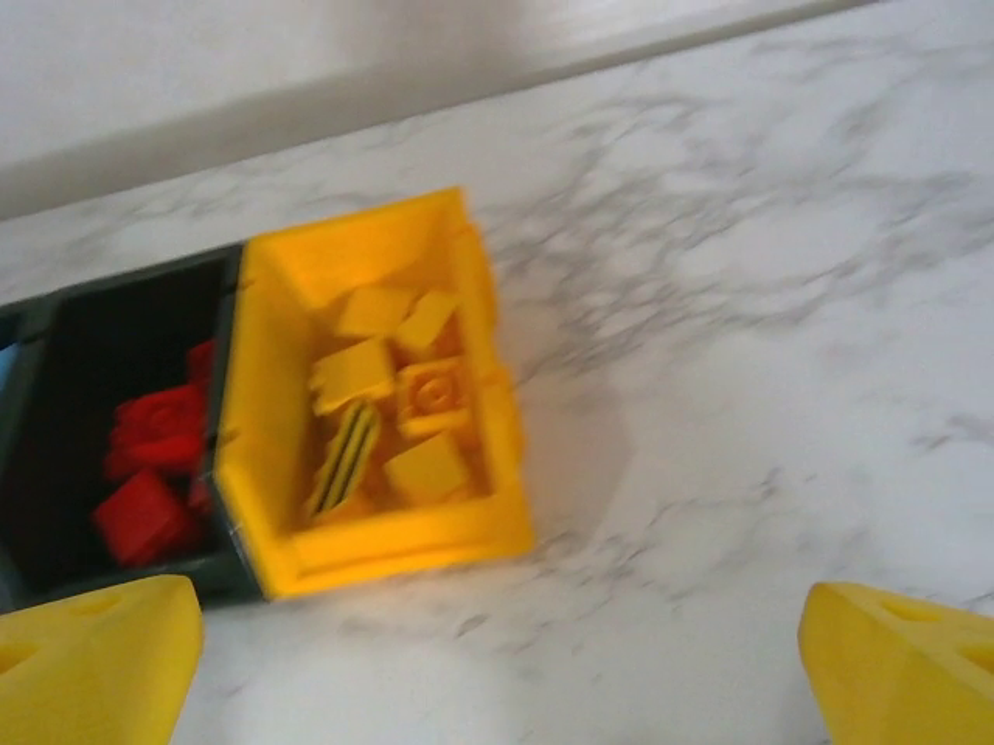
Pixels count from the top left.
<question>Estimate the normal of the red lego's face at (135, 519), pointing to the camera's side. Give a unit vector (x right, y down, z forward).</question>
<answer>(-0.19, -0.49, -0.85)</answer>
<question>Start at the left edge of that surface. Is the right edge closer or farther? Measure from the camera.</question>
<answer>closer</answer>
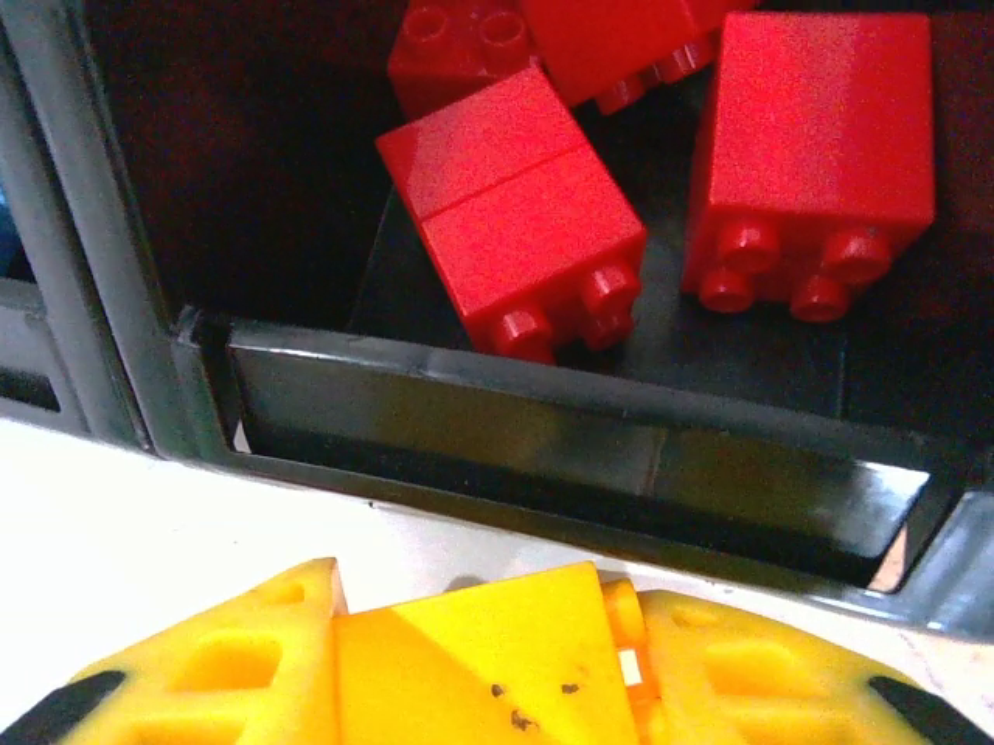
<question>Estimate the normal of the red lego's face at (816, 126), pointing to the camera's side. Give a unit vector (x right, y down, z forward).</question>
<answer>(-0.16, -0.30, -0.94)</answer>
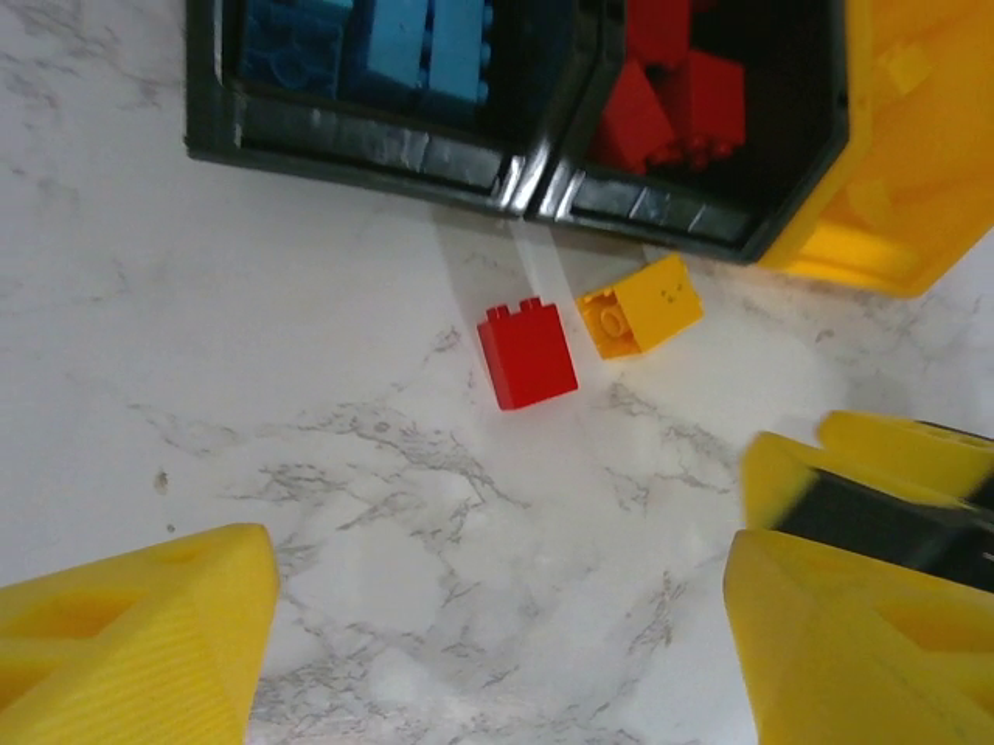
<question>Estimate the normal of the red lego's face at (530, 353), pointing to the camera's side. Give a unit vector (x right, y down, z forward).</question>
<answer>(0.37, -0.07, -0.93)</answer>
